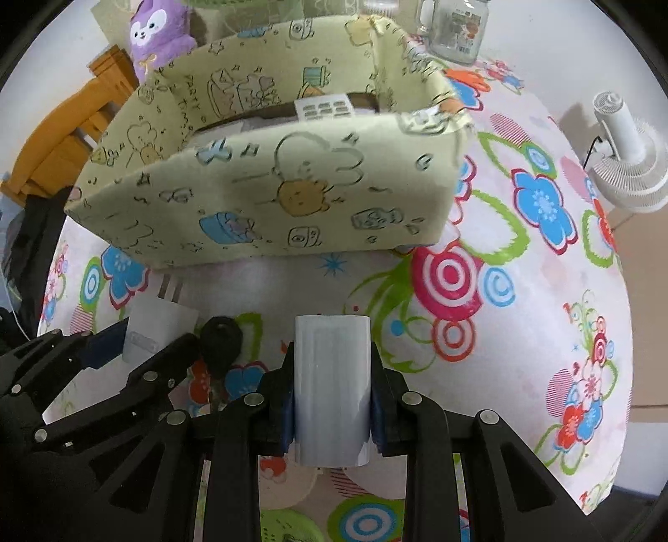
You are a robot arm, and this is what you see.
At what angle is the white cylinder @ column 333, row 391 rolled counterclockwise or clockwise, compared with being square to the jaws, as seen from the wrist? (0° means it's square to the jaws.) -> CCW by 2°
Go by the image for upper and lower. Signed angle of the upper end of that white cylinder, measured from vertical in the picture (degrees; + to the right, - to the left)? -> -1
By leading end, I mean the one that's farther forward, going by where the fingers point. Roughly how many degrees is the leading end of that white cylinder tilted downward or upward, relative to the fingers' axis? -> up by 58°
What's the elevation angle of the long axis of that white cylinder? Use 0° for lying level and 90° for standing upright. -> 1°
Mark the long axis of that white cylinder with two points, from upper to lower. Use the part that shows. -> column 331, row 315 and column 334, row 467
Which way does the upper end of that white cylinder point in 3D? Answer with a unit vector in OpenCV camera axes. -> [-0.02, -0.94, 0.35]
